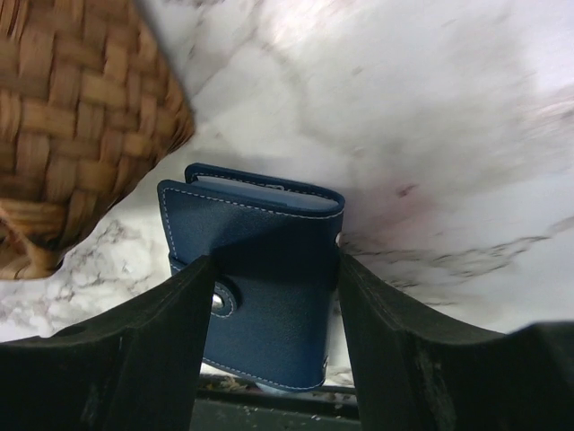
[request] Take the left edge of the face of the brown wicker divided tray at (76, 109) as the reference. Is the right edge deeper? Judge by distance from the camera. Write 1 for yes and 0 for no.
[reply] 1
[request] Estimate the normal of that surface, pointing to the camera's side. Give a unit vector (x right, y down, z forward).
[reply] [0.89, -0.05, -0.45]
